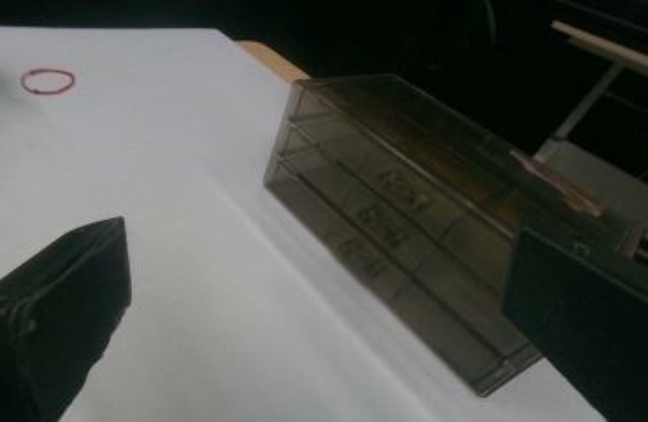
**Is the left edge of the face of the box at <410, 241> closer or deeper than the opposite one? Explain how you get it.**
Normal (right, down, forward): (-0.63, 0.25, -0.73)
Result: Deeper.

